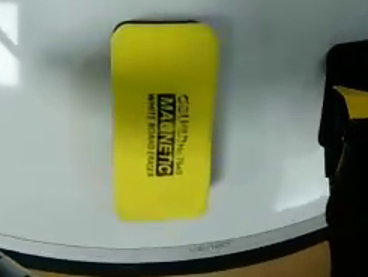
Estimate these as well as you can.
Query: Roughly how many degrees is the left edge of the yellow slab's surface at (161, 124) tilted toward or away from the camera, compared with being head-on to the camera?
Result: toward the camera by 5 degrees
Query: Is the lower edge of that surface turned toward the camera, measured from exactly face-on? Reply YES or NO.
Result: NO
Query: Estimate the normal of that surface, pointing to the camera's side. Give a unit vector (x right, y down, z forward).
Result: x=0.15, y=0.41, z=-0.90
